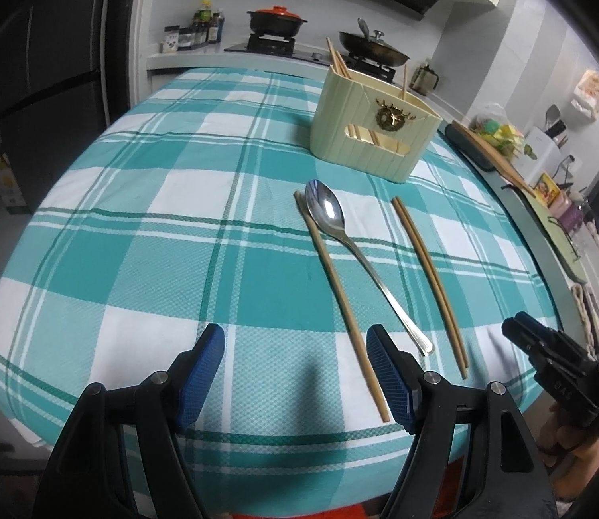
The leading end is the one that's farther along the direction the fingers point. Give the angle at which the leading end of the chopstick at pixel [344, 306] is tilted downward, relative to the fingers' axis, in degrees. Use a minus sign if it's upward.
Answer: -43
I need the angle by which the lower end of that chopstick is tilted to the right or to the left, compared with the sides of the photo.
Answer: to the right by 21°
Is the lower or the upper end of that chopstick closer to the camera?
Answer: the lower end
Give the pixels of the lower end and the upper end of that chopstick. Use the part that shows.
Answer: [386, 422] and [296, 191]
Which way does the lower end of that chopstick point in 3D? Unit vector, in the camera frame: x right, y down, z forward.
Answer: x=0.28, y=0.81, z=-0.52
